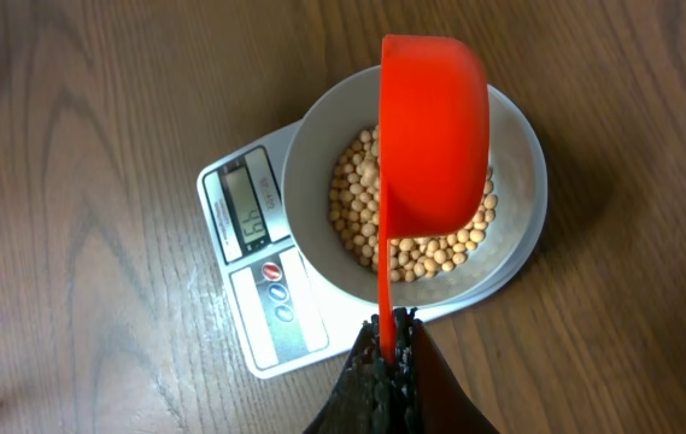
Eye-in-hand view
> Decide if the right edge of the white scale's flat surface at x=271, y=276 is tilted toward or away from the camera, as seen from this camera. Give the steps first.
Normal (right, down, forward): x=-0.36, y=-0.10, z=-0.93
Result: toward
